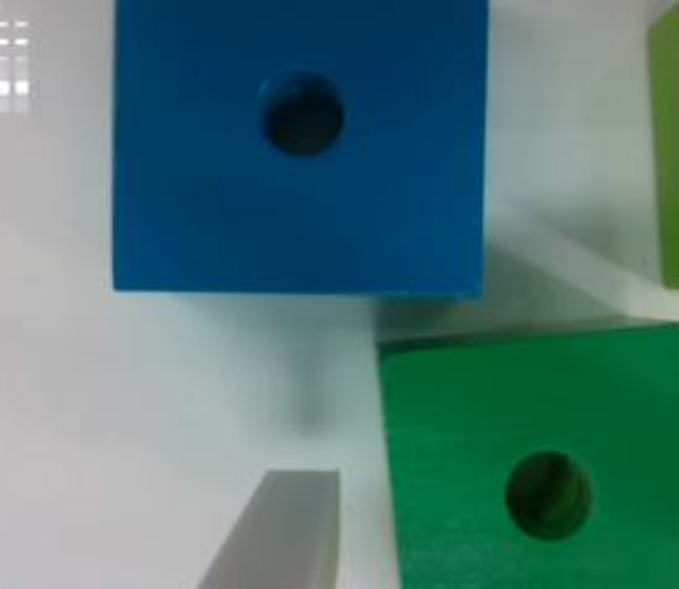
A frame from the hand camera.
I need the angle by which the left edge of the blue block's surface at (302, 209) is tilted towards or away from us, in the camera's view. 4° away from us
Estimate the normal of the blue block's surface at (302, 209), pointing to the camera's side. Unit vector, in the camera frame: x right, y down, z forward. (-0.03, 0.01, -1.00)
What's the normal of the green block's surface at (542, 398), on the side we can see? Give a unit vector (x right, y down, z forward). (-0.04, 0.04, -1.00)
